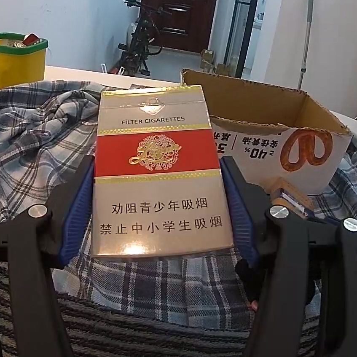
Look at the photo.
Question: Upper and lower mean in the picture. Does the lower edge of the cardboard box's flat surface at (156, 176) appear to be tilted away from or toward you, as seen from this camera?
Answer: toward me

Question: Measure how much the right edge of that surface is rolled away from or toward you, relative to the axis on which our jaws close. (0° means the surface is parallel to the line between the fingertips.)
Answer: 2 degrees toward me

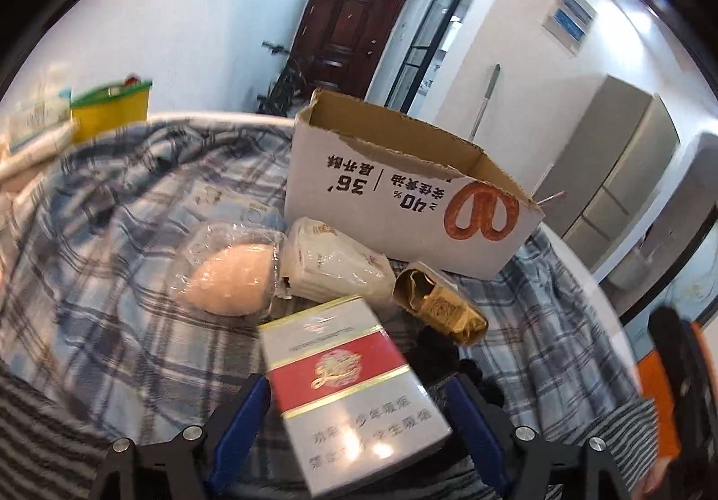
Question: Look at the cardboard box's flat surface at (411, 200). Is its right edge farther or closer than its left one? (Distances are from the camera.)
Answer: farther

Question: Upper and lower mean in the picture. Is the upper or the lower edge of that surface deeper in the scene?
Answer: the lower edge

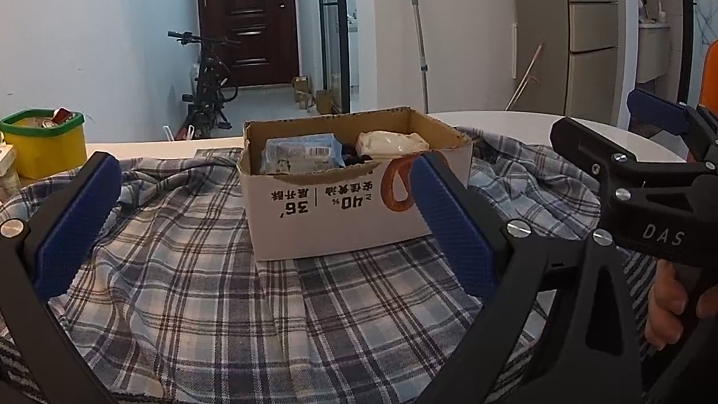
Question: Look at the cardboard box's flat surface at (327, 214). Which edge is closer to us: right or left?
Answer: the left edge

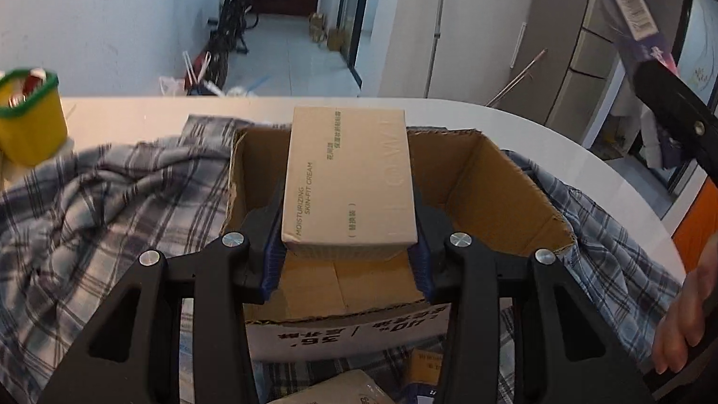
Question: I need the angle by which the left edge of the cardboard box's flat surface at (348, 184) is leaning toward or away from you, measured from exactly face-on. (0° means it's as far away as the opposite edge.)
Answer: 3 degrees toward me

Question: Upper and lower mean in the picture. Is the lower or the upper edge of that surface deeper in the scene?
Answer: the upper edge

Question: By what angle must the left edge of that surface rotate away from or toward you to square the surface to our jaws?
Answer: turn it 1 degree away from me

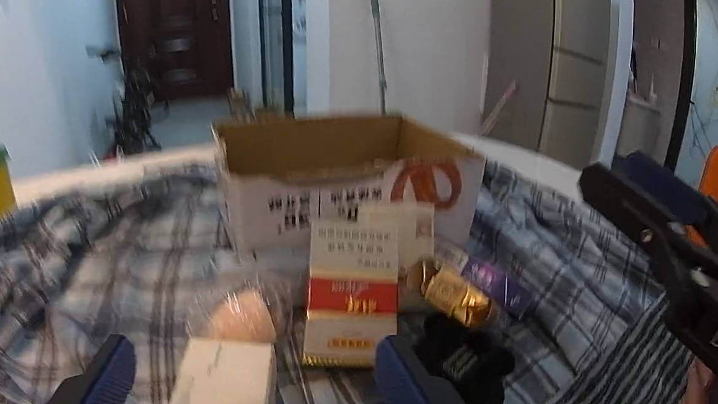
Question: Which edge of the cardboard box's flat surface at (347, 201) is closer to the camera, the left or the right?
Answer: the left edge

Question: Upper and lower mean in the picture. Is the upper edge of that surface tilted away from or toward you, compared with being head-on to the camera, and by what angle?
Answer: 27 degrees toward me

